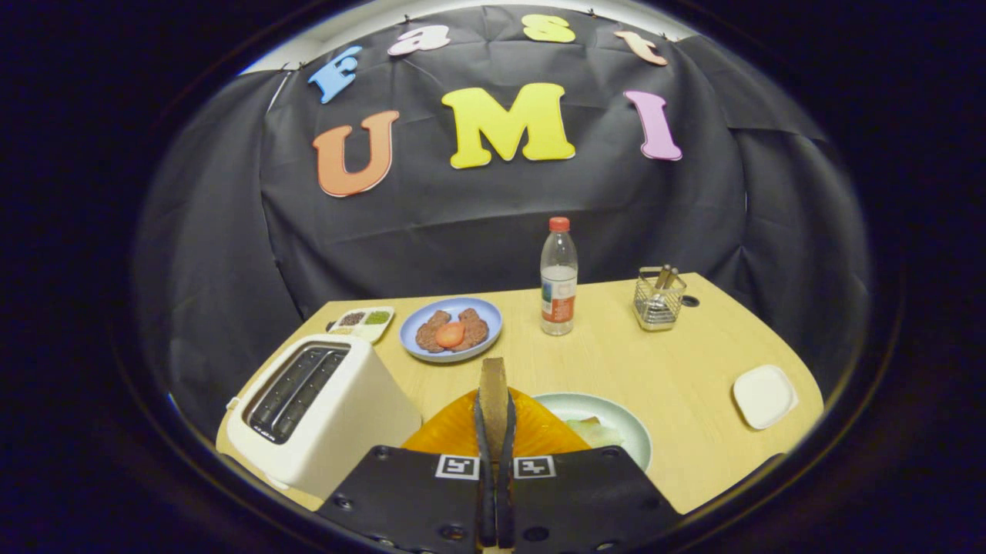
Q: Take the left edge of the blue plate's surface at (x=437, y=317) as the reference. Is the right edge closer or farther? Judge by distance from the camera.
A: closer
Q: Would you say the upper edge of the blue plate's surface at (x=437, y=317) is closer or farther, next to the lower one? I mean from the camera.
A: farther
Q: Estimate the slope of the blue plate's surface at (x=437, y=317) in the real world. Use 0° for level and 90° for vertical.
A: 4°
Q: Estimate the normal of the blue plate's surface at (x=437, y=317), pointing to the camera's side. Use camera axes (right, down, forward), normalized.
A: x=-0.12, y=-0.89, z=-0.44
